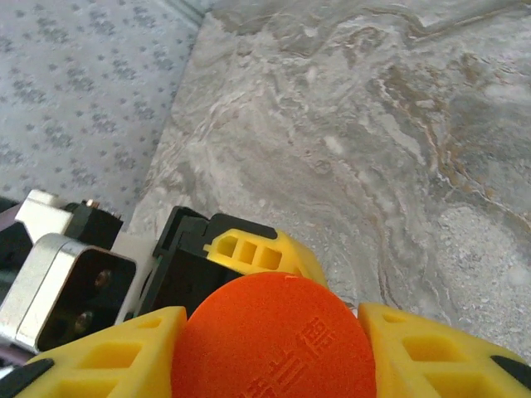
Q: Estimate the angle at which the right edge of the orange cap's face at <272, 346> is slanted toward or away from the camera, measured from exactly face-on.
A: 1° away
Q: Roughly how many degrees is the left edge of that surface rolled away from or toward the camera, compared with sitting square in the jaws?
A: 1° toward
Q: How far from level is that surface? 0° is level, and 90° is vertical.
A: 43°
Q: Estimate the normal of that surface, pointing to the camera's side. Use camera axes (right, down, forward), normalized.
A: x=-0.01, y=-0.33, z=-0.94
